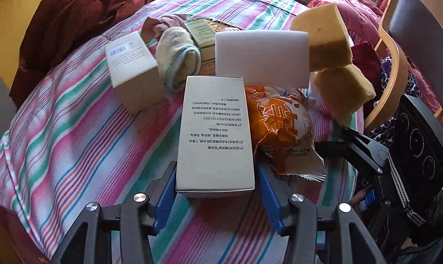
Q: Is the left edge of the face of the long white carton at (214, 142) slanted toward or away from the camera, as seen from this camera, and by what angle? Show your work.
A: Normal (right, down, forward): x=0.07, y=-0.46, z=-0.89
Result: Toward the camera by 2 degrees.
